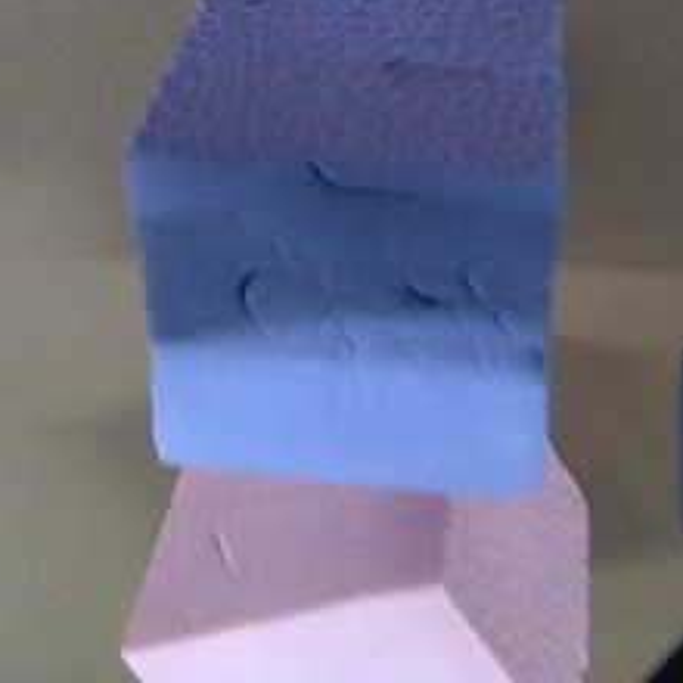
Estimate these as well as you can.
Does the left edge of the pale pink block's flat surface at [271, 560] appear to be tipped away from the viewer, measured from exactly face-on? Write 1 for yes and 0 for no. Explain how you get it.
Normal (right, down, forward): [-0.46, -0.65, -0.60]
Result: 1

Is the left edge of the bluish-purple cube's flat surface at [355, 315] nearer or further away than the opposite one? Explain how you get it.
Normal (right, down, forward): [-0.15, 0.68, -0.72]
Result: Further away.

